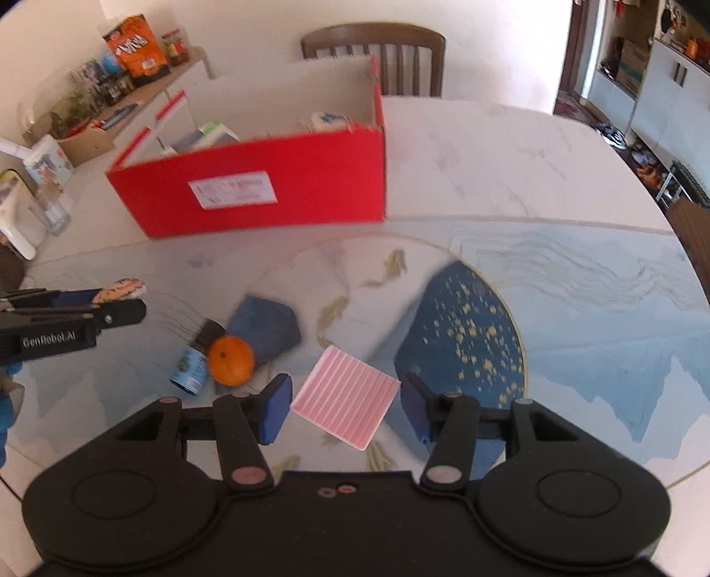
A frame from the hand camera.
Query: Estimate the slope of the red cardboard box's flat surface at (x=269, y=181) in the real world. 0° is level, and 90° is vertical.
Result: 87 degrees
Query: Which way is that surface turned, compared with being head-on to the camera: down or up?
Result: Down
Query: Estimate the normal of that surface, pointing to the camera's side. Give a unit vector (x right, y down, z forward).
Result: [-0.04, 0.86, -0.50]
